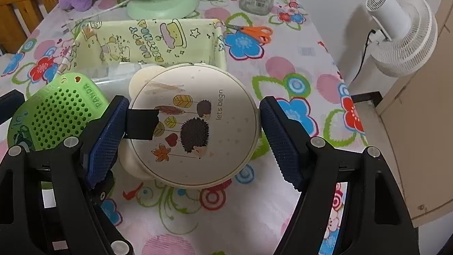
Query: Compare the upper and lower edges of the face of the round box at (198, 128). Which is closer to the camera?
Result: Lower
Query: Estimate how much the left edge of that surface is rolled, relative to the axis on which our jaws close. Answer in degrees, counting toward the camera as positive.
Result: -1
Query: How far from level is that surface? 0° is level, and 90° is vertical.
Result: 14°
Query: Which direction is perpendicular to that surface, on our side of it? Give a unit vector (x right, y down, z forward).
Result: [0.12, -0.21, -0.97]
